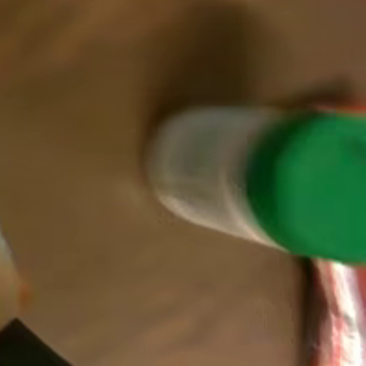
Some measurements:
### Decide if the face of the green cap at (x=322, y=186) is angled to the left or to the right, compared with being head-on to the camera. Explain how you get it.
Normal (right, down, forward): x=0.43, y=0.07, z=-0.90
Result: to the right

